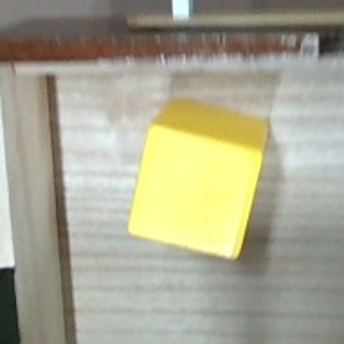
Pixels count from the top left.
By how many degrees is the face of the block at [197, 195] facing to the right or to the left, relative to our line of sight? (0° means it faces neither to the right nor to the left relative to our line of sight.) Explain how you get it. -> Normal (right, down, forward): (-0.18, 0.32, -0.93)
Result: Left by 9°.
